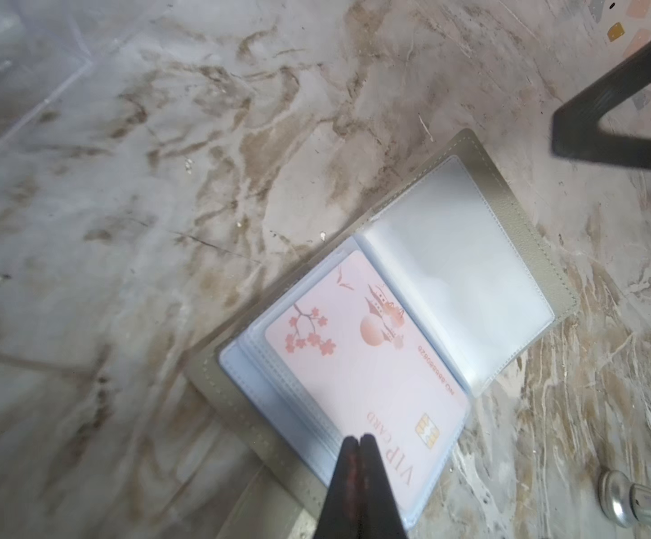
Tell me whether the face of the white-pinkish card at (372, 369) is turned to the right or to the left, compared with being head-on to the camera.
right

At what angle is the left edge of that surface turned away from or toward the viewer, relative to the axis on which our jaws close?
30° toward

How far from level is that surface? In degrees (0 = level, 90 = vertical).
1°

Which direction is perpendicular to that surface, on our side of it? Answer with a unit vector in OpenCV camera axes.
x=0.40, y=-0.27, z=-0.87

